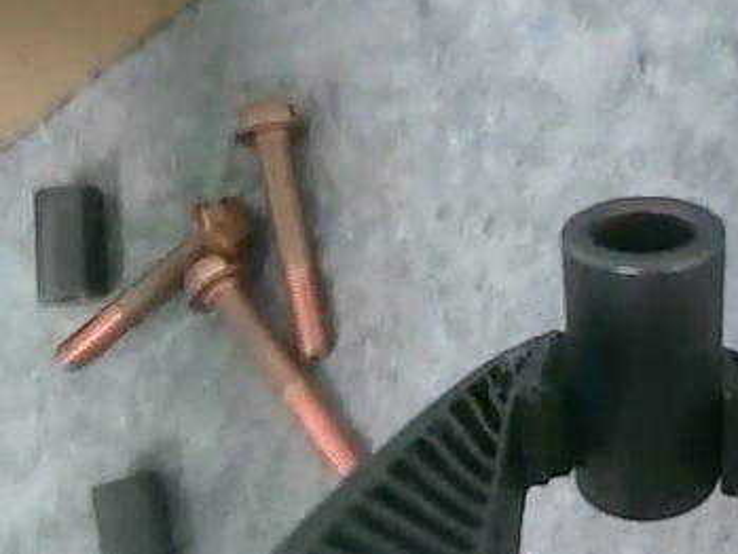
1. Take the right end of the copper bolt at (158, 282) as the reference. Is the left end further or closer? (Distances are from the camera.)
further
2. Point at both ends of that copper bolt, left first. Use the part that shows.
(62, 365) and (246, 205)
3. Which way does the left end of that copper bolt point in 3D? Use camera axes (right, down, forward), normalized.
x=-0.67, y=0.57, z=0.48
